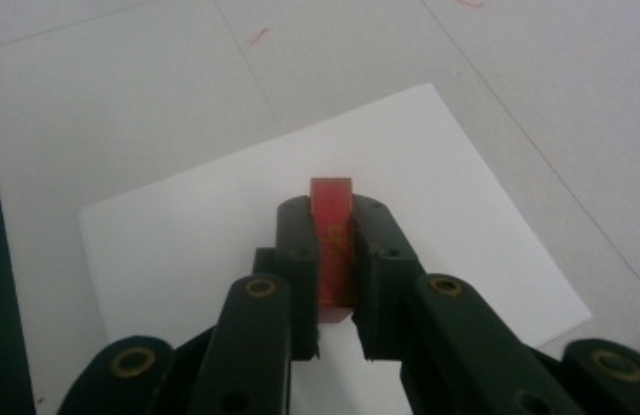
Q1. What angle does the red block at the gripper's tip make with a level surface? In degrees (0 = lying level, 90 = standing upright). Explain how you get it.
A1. Ends: upper column 330, row 177; lower column 340, row 322
Axis, lower to upper (right, down, forward): (-0.05, -0.90, 0.43)
Up: (0.08, -0.37, -0.92)
Result: 4 degrees

